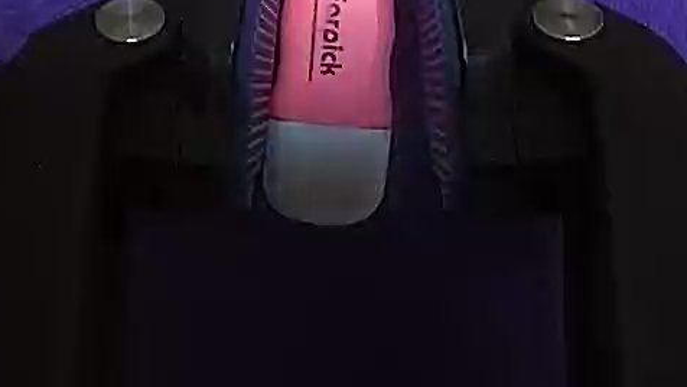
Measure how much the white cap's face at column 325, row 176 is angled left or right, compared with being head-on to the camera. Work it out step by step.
Normal (right, down, forward): (0.01, 0.22, -0.97)
Result: 1 degree left.
